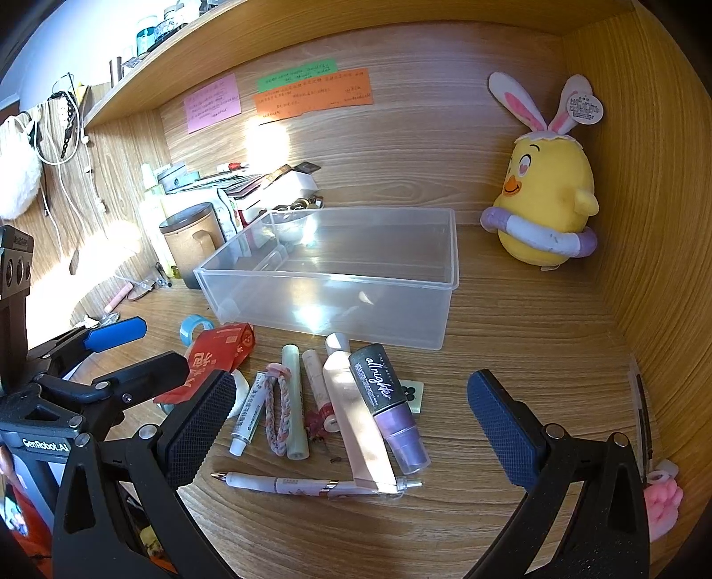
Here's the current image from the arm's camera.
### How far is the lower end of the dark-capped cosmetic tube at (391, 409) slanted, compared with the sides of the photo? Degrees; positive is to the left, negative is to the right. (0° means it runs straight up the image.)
-23

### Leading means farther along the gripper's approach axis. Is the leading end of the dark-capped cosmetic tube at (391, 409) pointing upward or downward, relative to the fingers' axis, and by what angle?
up by 46°

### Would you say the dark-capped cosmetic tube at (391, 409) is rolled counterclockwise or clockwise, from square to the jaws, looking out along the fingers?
CCW

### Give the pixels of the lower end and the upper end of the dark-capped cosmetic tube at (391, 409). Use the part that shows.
(418, 471) and (364, 347)

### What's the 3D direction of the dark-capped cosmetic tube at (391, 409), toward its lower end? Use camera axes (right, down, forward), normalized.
x=0.37, y=0.80, z=-0.47

